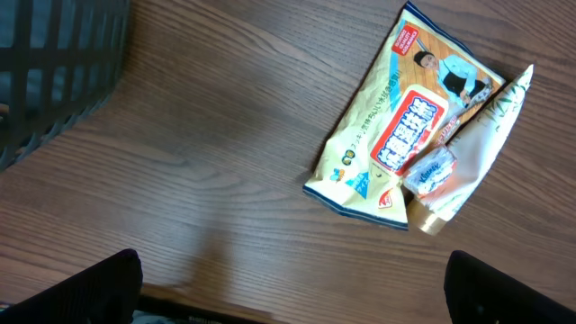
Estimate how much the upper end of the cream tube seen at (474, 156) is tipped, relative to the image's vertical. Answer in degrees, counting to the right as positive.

31

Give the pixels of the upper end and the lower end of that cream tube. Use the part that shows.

(529, 64) and (428, 233)

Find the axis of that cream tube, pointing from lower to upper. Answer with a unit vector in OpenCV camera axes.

[0.45, -0.88, -0.13]

